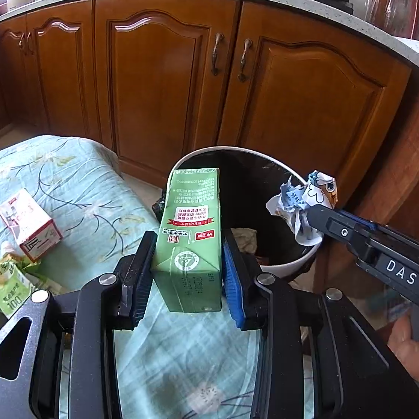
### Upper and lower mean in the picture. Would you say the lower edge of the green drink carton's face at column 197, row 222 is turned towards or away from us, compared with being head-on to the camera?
towards

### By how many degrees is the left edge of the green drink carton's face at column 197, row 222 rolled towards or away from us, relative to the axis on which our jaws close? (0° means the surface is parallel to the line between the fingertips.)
away by 4 deg

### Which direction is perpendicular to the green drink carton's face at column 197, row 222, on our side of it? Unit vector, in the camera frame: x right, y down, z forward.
[0.01, -0.71, -0.70]

